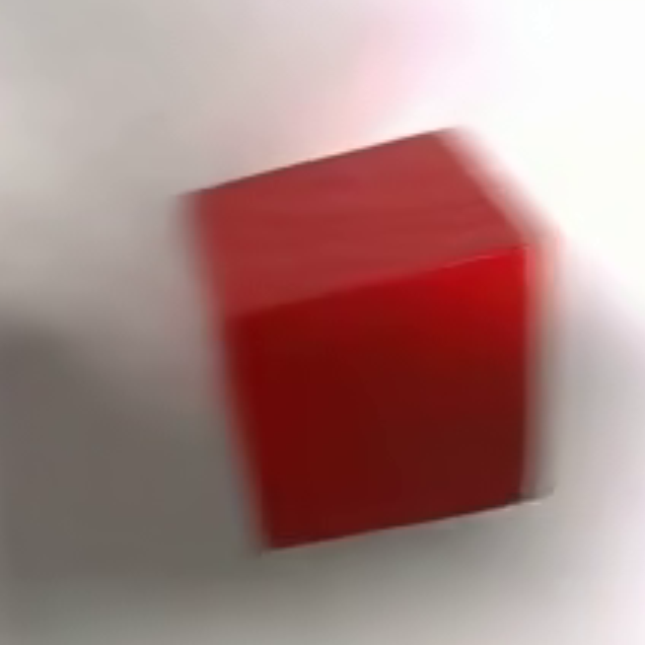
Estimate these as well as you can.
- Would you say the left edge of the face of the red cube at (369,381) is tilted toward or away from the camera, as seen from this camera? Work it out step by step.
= Normal (right, down, forward): [0.18, 0.40, -0.90]
Result: Toward
